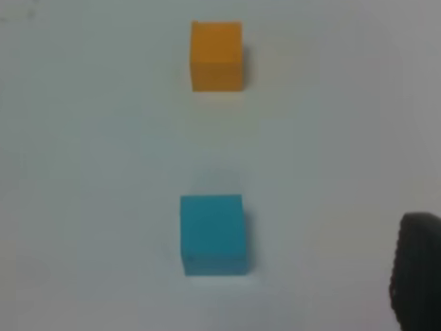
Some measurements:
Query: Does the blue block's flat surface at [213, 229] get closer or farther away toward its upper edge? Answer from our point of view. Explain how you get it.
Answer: Normal (right, down, forward): [0.00, -0.43, -0.90]
Result: farther away
